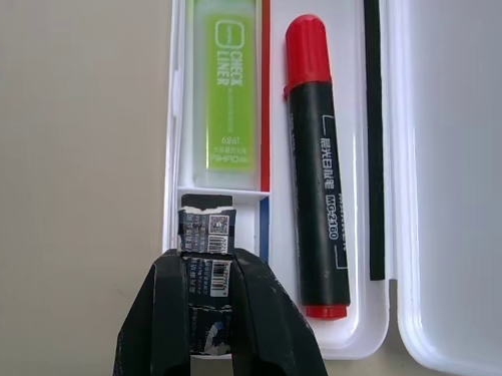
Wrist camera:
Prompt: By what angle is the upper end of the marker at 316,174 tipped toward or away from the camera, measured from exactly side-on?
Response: 17° away from the camera

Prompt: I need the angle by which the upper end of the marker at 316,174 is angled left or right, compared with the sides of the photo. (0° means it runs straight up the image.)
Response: 4° left

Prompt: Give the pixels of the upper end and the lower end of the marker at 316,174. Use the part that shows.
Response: 304,15 and 326,320

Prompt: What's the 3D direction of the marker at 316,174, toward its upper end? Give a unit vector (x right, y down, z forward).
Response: (-0.06, -0.97, 0.24)

